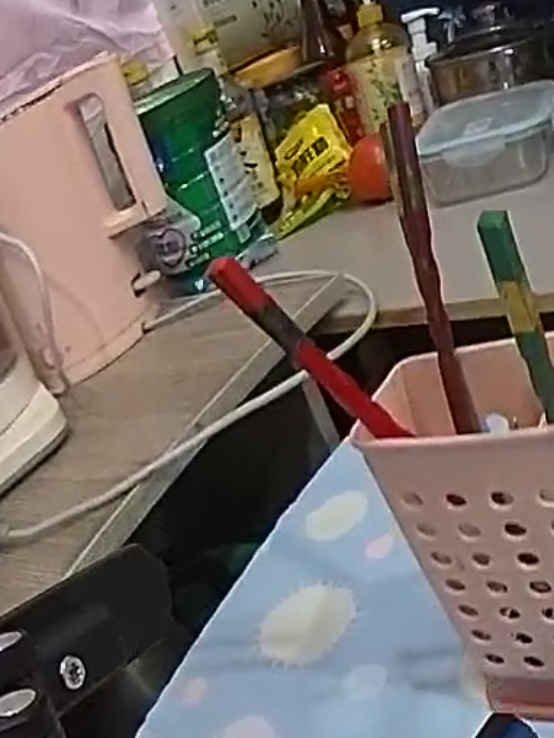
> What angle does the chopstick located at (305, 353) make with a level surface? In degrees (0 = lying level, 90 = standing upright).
69°
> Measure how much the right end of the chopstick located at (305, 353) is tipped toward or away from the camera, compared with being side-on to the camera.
away by 26°
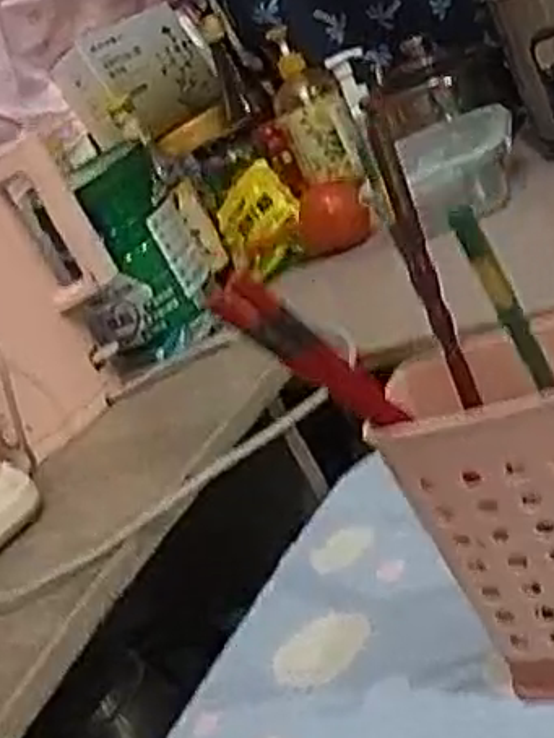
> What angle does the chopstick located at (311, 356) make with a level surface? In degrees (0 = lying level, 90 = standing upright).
69°
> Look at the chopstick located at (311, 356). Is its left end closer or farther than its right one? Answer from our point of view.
closer
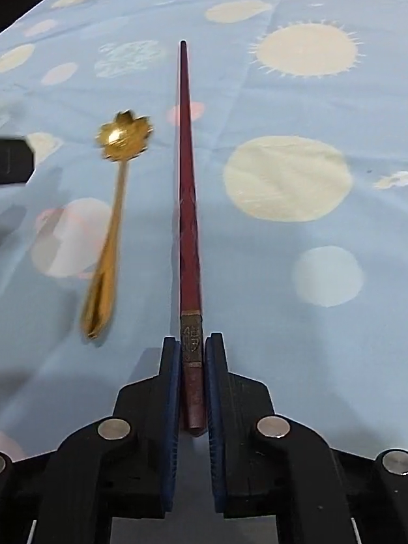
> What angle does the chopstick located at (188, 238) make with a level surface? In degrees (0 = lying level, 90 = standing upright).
2°
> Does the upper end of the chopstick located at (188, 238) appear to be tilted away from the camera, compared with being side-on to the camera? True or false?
true
